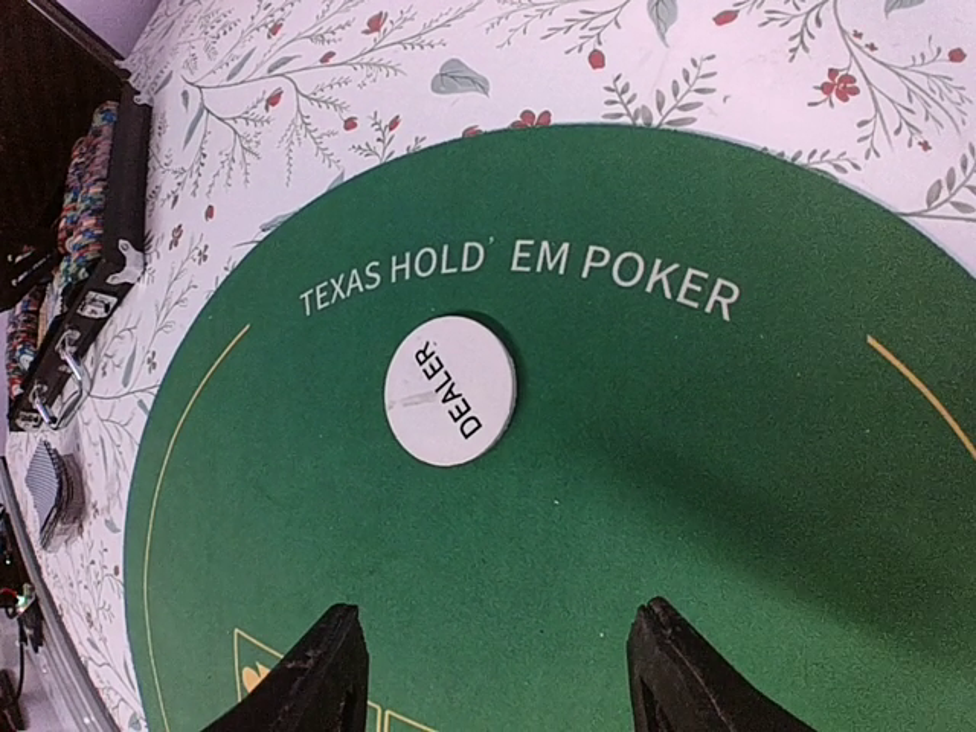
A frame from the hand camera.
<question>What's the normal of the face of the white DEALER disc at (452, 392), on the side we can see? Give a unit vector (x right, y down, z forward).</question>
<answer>x=-0.45, y=-0.14, z=-0.88</answer>
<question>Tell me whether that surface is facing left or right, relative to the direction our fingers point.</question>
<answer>left</answer>
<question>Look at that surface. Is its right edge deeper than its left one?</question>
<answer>no</answer>
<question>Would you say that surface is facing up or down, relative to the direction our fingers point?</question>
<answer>up</answer>
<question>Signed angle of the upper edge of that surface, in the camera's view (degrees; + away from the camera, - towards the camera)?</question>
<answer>7</answer>
